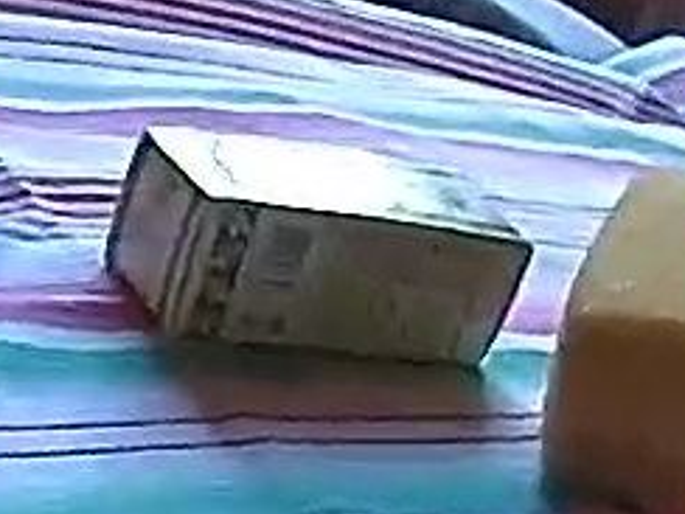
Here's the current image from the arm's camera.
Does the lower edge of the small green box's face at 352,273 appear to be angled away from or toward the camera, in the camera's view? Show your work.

Normal (right, down, forward): [0.45, 0.41, -0.79]
Result: Away.

